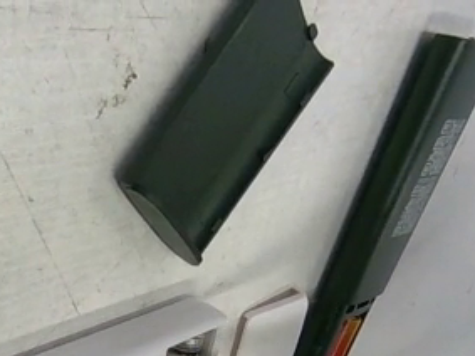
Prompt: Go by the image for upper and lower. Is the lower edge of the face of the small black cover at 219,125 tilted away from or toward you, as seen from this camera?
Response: Away from me

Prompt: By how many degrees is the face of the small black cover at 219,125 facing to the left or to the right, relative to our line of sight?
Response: To the right by 55°

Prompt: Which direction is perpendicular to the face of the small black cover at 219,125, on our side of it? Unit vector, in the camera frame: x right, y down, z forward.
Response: (0.81, 0.29, -0.51)

